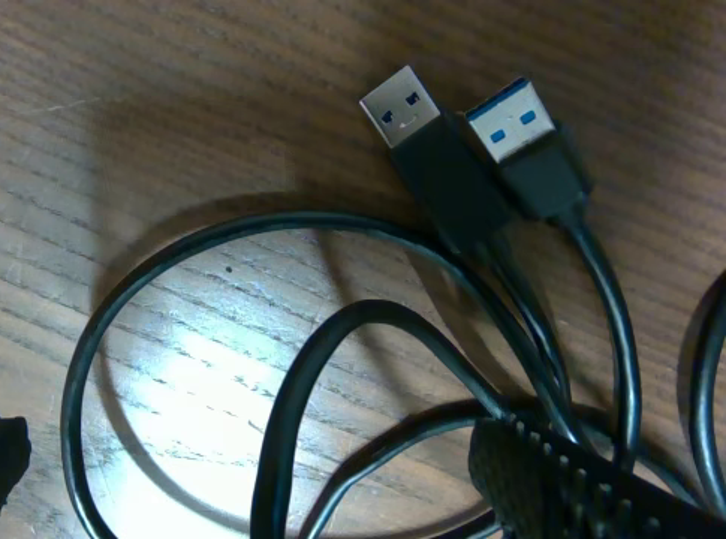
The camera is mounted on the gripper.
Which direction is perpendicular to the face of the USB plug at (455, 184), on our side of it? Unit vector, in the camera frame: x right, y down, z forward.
x=0.11, y=0.31, z=-0.94
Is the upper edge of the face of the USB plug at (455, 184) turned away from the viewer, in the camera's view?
No.
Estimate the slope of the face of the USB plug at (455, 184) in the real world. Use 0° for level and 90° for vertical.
4 degrees.
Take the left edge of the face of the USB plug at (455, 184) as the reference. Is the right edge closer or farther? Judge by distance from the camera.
Farther.
